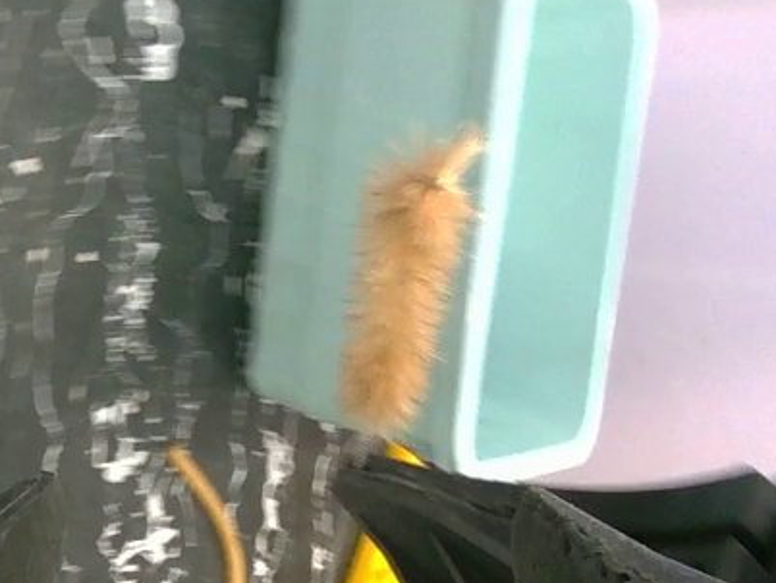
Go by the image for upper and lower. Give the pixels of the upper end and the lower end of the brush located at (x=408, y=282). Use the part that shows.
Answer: (x=445, y=122) and (x=372, y=434)
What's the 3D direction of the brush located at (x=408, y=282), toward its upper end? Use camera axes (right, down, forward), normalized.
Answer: x=0.17, y=-0.81, z=-0.56
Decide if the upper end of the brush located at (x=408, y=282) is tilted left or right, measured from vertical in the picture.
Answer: right
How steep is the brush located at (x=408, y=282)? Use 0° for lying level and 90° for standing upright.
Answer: 21°
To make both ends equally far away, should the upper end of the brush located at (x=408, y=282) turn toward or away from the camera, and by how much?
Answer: turn it 34° away from the camera
